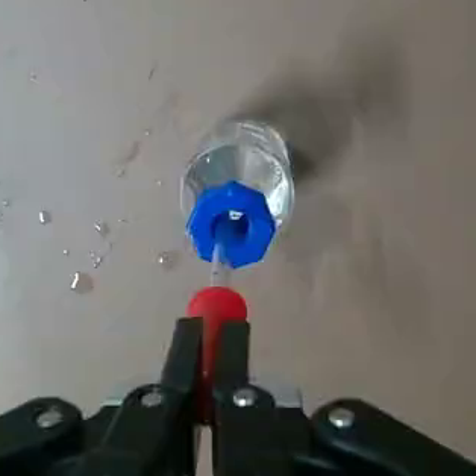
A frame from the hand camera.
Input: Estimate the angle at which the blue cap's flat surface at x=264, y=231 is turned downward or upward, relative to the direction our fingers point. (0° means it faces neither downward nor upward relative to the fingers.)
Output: downward by 1°
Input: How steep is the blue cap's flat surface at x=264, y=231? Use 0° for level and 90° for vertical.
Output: 6°
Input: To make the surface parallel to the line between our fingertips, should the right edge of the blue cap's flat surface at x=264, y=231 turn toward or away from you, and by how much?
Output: turn it away from me by 1°
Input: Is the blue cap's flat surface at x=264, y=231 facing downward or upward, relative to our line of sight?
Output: downward
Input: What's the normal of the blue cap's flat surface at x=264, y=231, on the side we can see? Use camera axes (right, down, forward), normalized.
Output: x=-0.03, y=0.29, z=-0.96
